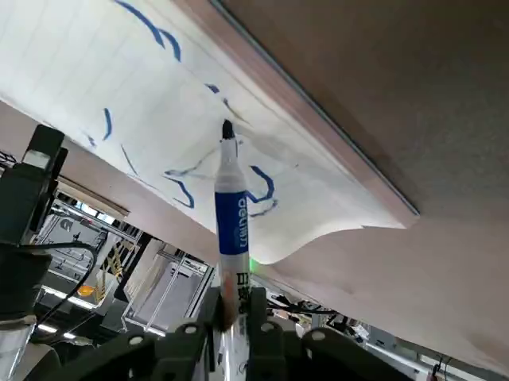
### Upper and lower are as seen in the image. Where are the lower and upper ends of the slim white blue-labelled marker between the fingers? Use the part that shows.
column 239, row 380 and column 227, row 120

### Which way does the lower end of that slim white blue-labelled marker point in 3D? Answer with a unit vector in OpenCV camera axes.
(0.03, 0.98, 0.19)

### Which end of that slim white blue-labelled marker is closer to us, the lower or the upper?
Upper.

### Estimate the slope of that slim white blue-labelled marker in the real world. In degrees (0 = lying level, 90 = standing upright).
50°.

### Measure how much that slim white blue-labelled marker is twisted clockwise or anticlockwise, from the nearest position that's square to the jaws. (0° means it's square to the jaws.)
1° anticlockwise.

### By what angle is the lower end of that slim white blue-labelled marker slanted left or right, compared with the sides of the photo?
3° right.

